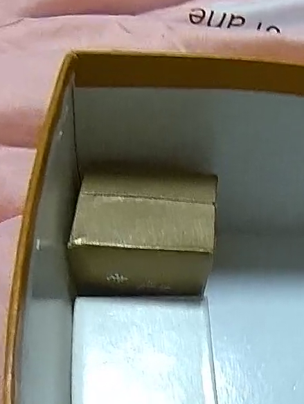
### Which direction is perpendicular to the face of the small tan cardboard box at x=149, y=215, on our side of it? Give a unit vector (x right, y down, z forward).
(0.07, -0.61, -0.79)

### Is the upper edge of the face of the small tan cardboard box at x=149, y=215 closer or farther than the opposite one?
farther

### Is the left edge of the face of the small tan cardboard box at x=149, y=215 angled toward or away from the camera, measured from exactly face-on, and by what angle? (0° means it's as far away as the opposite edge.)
toward by 4°

